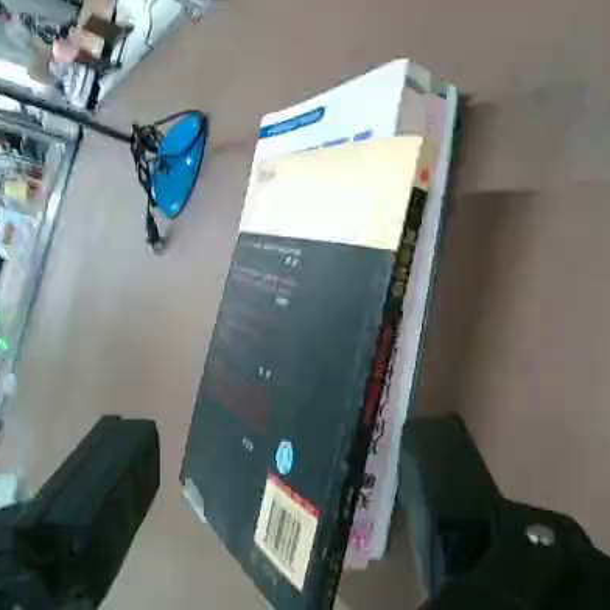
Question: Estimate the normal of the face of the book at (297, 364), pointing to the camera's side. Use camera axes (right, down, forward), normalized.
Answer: [-0.84, -0.18, -0.51]

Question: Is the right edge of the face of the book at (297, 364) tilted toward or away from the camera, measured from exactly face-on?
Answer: Toward

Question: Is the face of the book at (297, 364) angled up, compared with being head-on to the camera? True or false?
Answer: True

